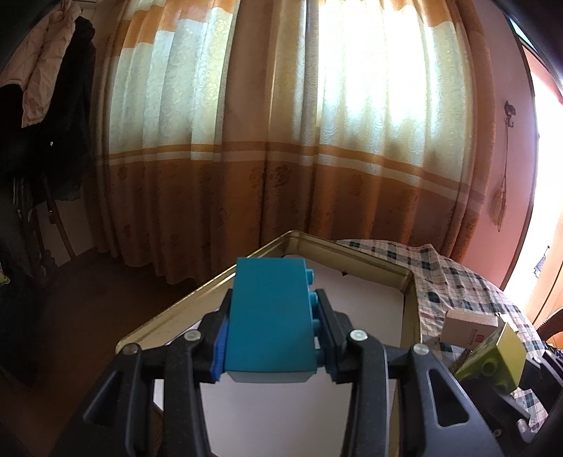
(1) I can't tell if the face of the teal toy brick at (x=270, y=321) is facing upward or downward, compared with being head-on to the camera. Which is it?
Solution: up
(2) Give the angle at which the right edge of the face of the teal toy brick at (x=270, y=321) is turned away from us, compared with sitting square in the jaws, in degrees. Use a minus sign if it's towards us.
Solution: -1
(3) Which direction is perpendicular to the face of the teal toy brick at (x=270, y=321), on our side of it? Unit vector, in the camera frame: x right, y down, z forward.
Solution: (0.02, -0.78, -0.62)
